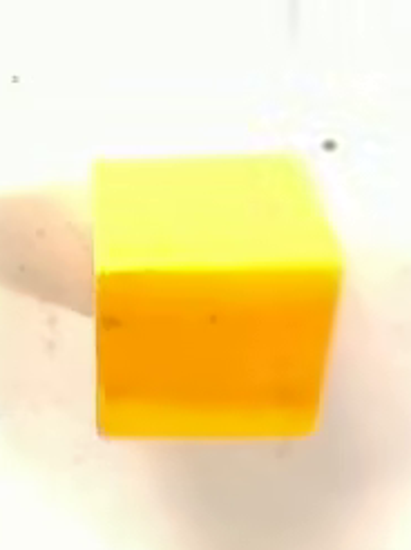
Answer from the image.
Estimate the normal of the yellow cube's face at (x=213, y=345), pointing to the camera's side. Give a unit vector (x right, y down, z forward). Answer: [0.11, 0.53, -0.84]
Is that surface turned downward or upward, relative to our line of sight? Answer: Down.
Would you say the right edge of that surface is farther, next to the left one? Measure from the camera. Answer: Yes.
